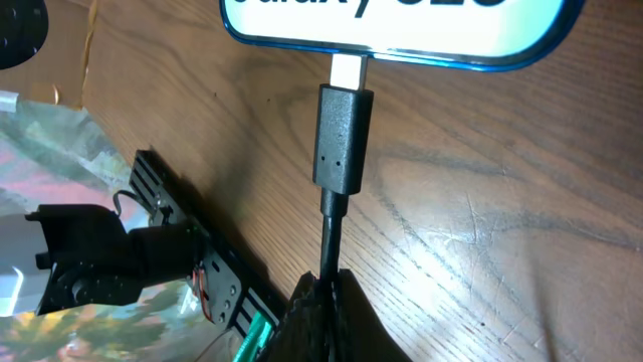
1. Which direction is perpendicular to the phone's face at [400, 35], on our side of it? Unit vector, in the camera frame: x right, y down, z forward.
[-0.54, 0.23, -0.81]
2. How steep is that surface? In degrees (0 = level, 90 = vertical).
14 degrees
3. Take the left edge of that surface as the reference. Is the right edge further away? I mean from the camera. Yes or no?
no
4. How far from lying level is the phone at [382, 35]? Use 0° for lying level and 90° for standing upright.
8 degrees
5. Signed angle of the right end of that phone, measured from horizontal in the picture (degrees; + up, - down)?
-3
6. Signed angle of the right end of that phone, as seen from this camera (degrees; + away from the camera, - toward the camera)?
-29
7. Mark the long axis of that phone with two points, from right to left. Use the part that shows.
[567, 46] and [221, 26]
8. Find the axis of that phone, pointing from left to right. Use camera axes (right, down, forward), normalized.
[0.84, 0.27, -0.48]
